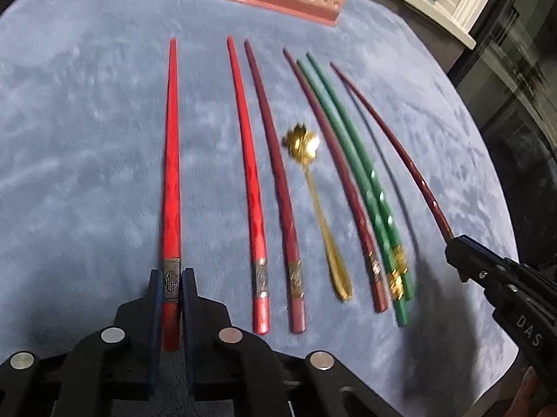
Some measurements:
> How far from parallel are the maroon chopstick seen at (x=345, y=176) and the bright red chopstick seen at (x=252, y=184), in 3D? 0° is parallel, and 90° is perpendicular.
7 deg
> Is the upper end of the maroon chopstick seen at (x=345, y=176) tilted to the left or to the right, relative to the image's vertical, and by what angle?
to the left by 20 deg
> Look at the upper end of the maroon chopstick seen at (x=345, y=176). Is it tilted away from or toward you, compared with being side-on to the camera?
away from me
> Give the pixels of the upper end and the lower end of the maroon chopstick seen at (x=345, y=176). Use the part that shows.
(x=284, y=48) and (x=382, y=312)
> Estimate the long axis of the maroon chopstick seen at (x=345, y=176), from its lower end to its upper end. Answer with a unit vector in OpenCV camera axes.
(-0.23, -0.91, 0.36)
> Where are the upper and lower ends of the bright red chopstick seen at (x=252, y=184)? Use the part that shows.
(x=229, y=36) and (x=262, y=334)
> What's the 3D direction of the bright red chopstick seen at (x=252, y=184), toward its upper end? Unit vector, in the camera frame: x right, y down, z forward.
(-0.12, -0.91, 0.39)
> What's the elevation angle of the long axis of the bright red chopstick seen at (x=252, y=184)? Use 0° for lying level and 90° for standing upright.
0 deg
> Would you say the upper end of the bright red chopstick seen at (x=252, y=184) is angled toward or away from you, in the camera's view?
away from me
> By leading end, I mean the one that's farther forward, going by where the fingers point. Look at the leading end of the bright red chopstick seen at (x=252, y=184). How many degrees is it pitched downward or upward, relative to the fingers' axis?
upward by 49 deg
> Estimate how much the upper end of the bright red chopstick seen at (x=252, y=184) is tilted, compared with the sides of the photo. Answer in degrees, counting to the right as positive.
-6
